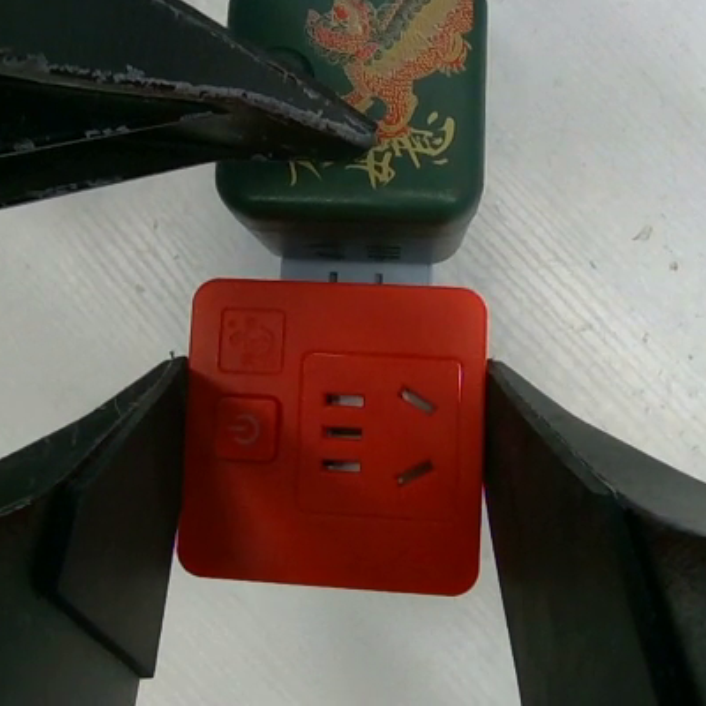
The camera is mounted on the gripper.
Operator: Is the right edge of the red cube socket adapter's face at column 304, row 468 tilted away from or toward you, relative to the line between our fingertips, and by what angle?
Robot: toward me by 2°
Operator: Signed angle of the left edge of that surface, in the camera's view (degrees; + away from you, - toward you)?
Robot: 5
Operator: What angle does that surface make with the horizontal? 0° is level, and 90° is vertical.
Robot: 7°
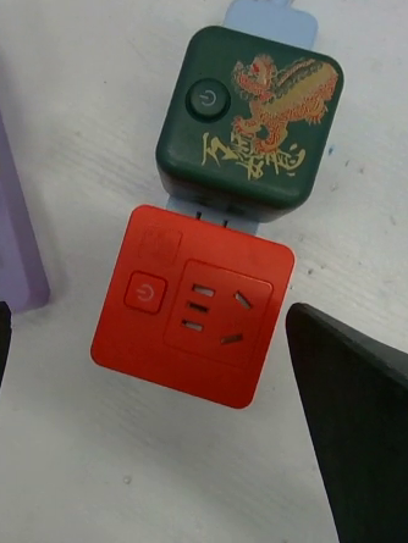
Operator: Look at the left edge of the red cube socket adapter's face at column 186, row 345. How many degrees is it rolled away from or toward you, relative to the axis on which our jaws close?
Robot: away from me by 2°
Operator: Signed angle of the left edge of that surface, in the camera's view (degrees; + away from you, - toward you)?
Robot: -1
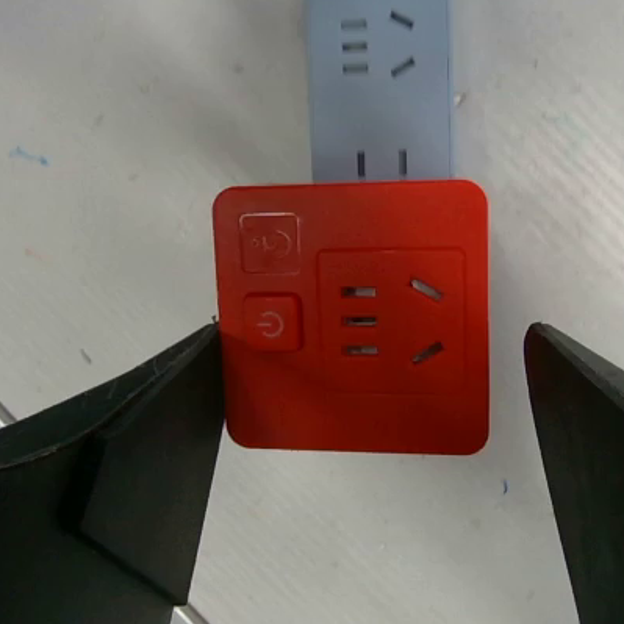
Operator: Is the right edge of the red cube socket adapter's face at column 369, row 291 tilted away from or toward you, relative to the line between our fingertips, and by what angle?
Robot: toward me by 7°
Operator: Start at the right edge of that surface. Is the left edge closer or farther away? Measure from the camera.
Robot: farther away
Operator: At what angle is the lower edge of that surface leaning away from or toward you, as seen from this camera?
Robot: away from me by 9°
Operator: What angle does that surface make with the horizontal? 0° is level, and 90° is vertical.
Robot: 0°
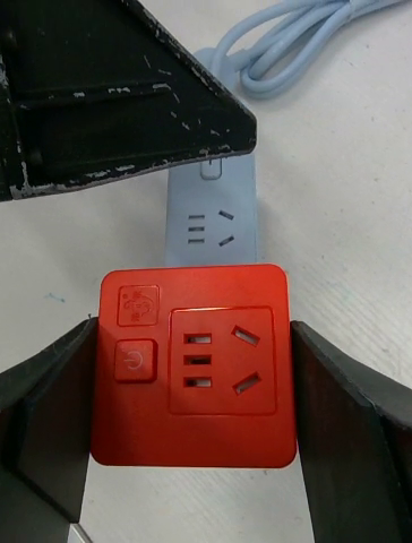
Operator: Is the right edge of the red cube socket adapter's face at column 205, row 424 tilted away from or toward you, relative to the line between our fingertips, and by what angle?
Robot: toward me by 6°
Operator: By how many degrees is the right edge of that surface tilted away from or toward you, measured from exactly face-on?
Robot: toward me by 5°
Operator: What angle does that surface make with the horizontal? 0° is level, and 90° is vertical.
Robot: 6°
